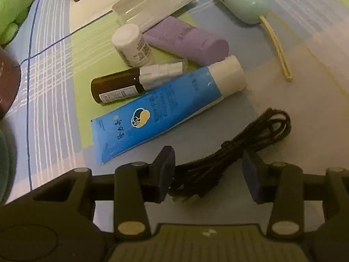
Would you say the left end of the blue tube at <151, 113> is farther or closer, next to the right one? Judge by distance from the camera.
farther
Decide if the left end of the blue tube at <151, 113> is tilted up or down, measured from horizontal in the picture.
down
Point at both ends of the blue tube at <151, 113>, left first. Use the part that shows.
<89, 147> and <214, 79>
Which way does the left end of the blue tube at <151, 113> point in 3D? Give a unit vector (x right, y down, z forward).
x=-0.84, y=0.43, z=0.33
